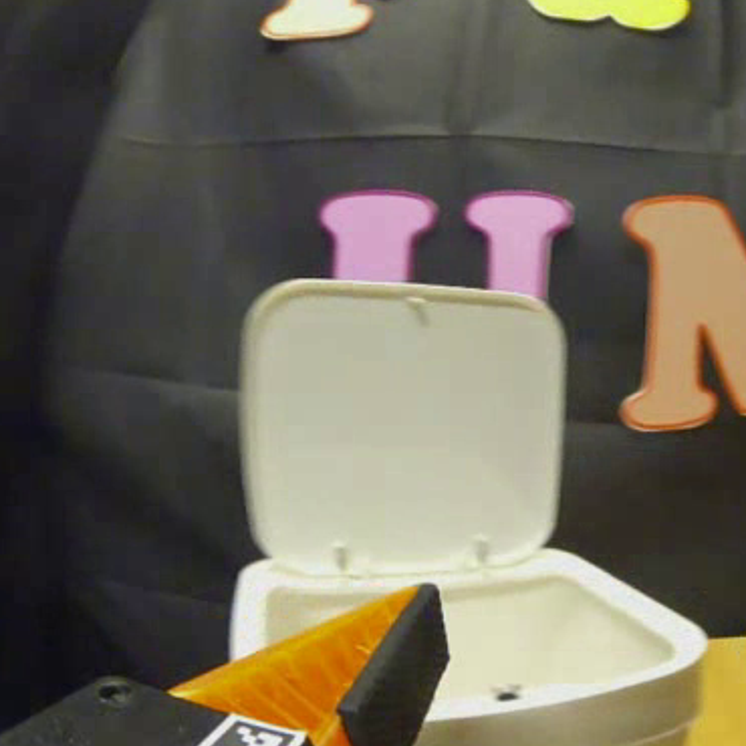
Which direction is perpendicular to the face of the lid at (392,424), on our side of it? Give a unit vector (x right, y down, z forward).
[0.13, 0.15, -0.98]

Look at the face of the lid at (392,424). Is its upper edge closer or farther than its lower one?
Closer

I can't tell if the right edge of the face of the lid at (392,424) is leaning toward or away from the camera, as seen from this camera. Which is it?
Away from the camera

